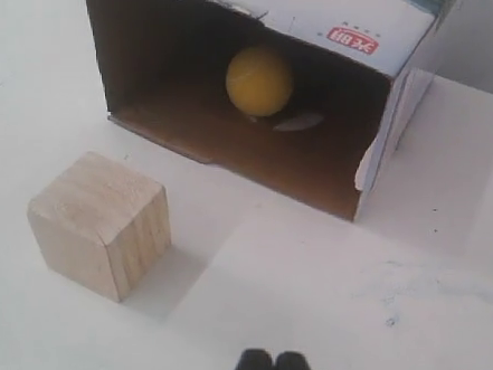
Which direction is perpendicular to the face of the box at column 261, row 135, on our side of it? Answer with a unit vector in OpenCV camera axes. (0.05, -0.71, -0.71)
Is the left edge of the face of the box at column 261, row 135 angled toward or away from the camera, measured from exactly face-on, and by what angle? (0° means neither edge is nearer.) Toward by 6 degrees
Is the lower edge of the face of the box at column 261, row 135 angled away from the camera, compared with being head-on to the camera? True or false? False
